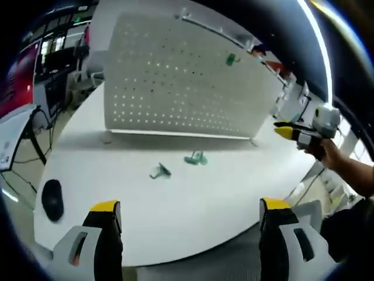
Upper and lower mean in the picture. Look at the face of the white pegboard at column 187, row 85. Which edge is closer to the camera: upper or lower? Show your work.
Normal (right, down, forward): [0.30, 0.66, -0.69]
Result: upper
